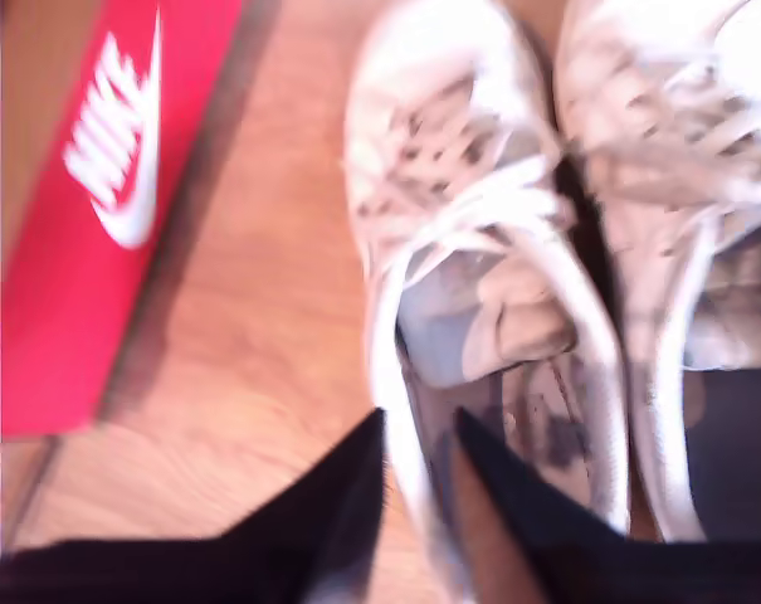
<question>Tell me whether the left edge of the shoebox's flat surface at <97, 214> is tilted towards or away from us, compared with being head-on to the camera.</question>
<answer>Towards.</answer>
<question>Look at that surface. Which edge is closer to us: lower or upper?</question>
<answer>Upper.</answer>
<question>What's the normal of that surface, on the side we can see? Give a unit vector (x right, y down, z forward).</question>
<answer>x=0.87, y=0.34, z=-0.35</answer>
